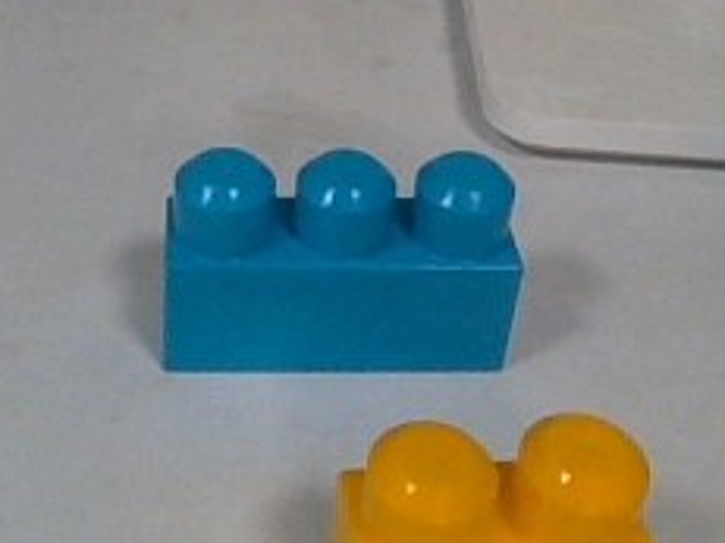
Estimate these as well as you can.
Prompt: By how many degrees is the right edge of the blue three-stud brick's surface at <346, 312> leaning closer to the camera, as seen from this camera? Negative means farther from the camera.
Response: -7

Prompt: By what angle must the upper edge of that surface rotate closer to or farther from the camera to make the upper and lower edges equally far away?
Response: Turn it 42° farther from the camera

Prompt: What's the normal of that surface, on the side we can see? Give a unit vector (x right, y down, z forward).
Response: (0.10, 0.64, -0.76)

